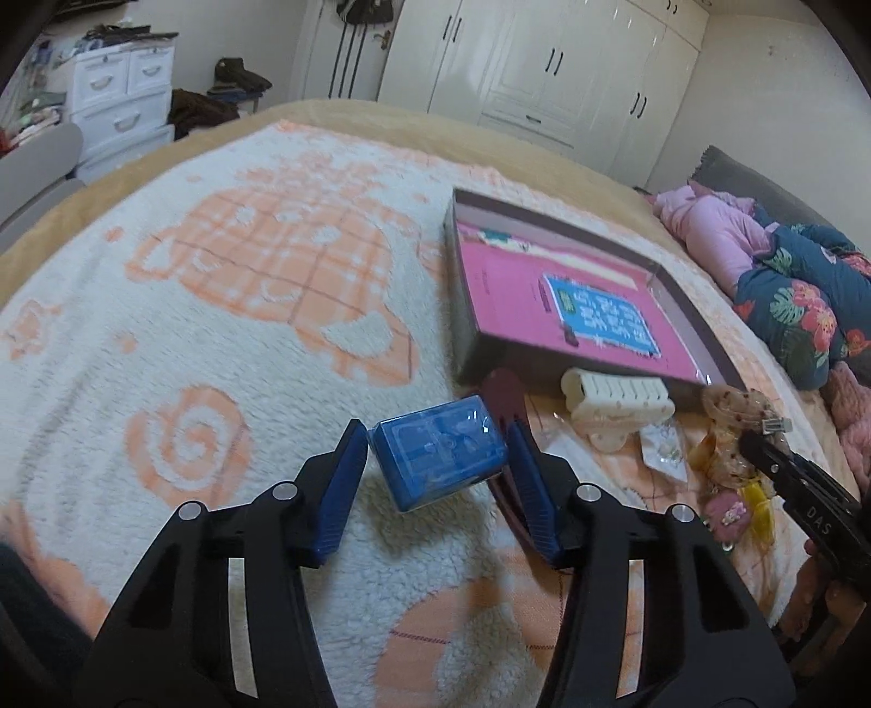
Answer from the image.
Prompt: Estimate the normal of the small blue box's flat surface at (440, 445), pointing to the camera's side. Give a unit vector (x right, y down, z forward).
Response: [0.24, -0.59, -0.77]

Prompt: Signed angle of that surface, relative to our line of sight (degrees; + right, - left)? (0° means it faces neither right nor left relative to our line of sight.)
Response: 16

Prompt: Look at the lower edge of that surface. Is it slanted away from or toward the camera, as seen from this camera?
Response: toward

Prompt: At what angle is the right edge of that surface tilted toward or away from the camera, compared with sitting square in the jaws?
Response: 13° away

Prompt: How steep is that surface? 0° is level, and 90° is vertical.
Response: 7°

